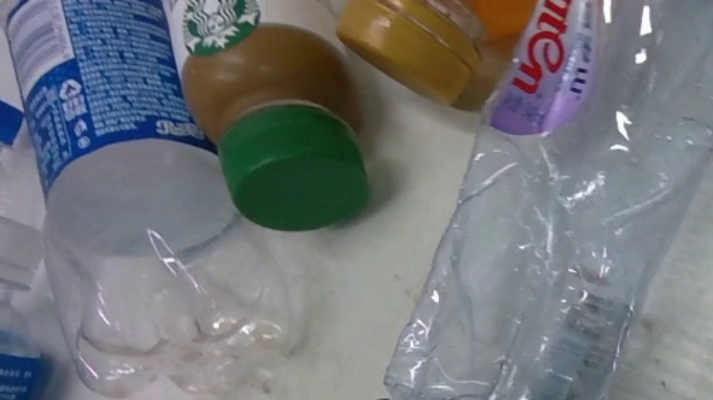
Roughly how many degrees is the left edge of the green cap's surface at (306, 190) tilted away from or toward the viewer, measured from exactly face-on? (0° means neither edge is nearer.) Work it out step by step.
Normal (right, down, forward): [0.19, 0.74, -0.65]
Result: 12° toward
